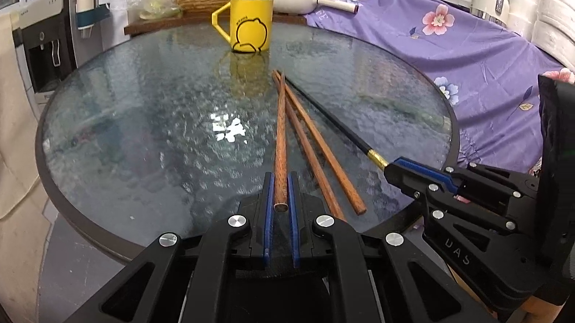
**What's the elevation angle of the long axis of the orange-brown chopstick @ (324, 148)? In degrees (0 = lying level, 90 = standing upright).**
2°

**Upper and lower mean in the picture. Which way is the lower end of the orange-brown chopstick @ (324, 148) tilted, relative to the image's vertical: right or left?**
right

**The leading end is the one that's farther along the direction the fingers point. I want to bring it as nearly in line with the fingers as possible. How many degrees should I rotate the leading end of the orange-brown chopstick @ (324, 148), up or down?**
turn it down by 18°

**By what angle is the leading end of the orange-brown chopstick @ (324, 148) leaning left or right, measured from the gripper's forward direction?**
left by 15°

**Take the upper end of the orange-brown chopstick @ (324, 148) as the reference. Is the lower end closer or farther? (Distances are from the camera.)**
closer

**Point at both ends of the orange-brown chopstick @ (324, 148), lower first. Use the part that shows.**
(363, 213) and (284, 84)

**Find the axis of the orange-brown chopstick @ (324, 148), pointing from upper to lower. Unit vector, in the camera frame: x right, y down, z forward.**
[0.27, 0.68, -0.69]

